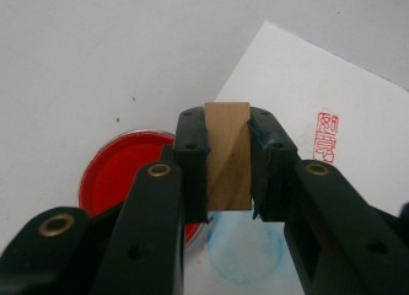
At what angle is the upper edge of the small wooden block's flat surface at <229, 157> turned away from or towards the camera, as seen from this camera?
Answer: towards the camera by 3 degrees
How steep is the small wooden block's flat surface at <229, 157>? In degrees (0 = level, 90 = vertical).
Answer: 14 degrees
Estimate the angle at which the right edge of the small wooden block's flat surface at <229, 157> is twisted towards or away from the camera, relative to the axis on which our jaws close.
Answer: away from the camera by 2 degrees
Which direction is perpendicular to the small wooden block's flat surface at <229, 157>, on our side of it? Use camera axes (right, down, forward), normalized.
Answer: x=0.02, y=0.01, z=-1.00
